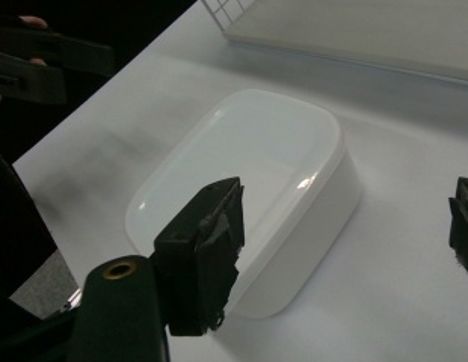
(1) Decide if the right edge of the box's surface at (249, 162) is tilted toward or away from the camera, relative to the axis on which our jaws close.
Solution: toward the camera
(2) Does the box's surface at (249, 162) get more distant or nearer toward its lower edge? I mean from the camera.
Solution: nearer
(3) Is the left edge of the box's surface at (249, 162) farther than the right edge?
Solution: yes
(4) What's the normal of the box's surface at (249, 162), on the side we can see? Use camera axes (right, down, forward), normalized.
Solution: [-0.55, -0.52, -0.66]
